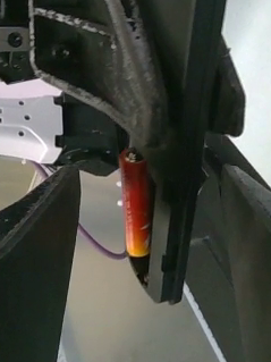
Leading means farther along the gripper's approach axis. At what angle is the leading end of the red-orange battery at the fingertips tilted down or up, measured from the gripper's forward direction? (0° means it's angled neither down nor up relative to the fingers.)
68° up.

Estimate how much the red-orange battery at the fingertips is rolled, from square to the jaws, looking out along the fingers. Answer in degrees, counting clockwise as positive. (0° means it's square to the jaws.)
-1

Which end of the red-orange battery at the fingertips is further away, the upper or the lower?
Lower.

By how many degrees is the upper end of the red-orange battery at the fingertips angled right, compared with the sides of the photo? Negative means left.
-3

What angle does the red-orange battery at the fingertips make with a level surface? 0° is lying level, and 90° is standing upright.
22°.

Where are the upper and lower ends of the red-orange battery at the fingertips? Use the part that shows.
(133, 147) and (139, 257)

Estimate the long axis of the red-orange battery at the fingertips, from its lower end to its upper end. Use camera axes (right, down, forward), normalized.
x=-0.04, y=-0.81, z=-0.59

